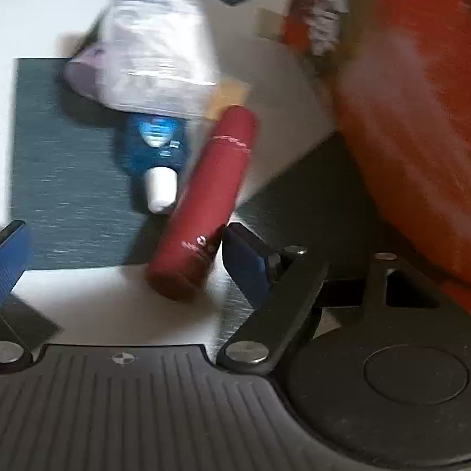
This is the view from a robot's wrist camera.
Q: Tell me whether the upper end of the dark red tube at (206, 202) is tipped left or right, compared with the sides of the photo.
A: right
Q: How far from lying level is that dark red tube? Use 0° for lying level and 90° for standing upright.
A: 5 deg
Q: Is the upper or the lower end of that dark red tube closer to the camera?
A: lower
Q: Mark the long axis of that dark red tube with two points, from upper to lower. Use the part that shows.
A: (243, 106) and (165, 297)
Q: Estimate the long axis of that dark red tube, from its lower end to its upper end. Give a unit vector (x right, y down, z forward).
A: (0.28, -0.83, 0.48)
